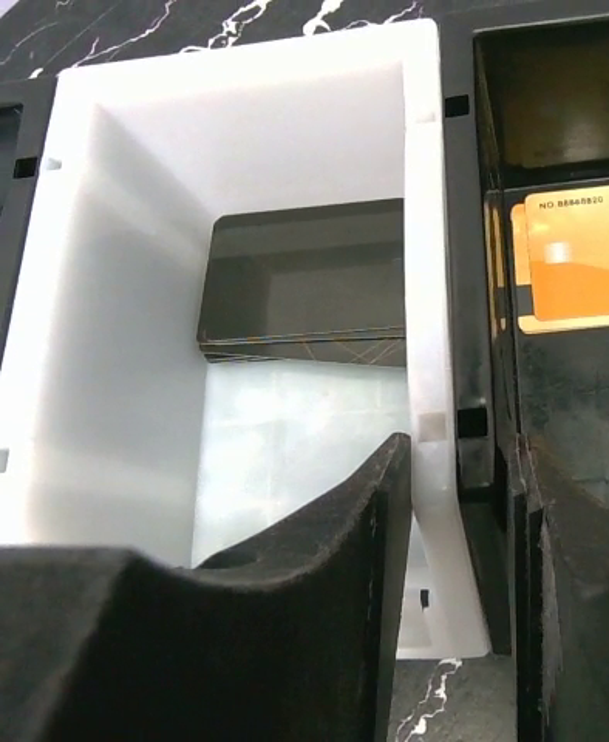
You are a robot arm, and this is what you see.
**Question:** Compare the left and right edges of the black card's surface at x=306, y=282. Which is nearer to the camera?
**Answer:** Right.

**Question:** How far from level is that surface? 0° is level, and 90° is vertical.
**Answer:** 3 degrees.

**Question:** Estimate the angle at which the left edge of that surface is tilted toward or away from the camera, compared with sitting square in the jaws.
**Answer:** 10 degrees away.

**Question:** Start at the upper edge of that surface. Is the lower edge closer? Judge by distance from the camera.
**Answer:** Yes.

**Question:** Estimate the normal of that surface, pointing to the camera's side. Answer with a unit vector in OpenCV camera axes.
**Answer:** [-0.42, -0.29, -0.86]

